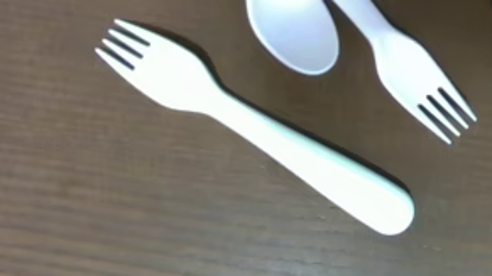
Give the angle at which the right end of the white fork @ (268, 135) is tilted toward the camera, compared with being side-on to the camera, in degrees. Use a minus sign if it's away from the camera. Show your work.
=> Ends: right (410, 223); left (105, 34)
Axis, left to right (right, down, forward): [0.83, 0.52, -0.19]
Result: 10
